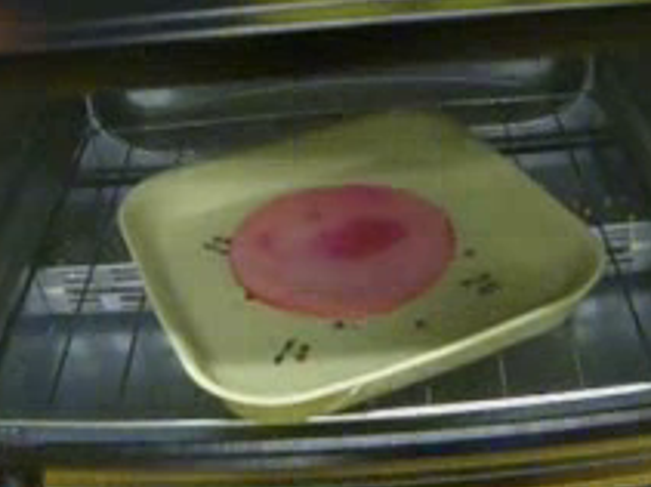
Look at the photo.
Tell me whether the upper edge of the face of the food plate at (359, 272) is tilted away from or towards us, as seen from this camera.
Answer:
Away from us
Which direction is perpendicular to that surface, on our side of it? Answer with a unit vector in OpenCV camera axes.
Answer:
(-0.10, -0.71, -0.70)
